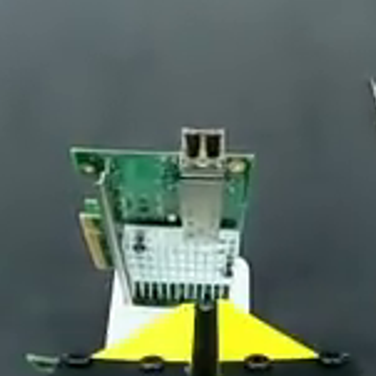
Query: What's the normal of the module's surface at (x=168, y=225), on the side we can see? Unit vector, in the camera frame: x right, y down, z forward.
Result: (-0.10, 0.80, -0.60)
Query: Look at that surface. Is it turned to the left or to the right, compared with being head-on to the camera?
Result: Left.
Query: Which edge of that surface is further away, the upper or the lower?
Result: Lower.
